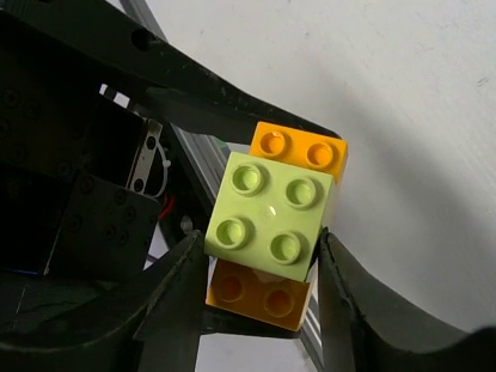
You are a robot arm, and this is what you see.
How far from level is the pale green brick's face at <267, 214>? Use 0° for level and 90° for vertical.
41 degrees
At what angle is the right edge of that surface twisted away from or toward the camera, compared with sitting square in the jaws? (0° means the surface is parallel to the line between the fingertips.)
7 degrees toward
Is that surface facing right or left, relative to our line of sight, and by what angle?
9 degrees left
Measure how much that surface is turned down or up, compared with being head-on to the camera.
6 degrees up
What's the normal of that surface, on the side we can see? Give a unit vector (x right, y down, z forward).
x=-0.19, y=-0.16, z=-0.97
